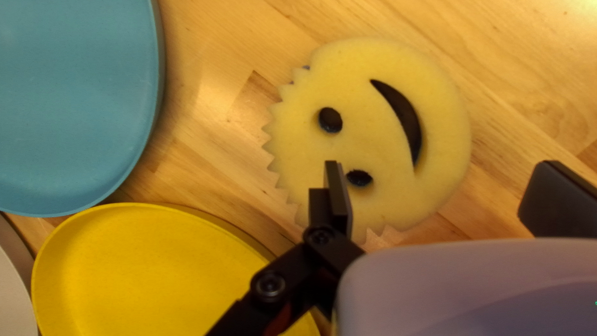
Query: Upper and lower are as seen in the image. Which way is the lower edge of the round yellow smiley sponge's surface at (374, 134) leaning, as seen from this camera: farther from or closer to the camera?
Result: farther
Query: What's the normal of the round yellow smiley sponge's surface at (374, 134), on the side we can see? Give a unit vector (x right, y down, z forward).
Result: [-0.19, 0.31, -0.93]
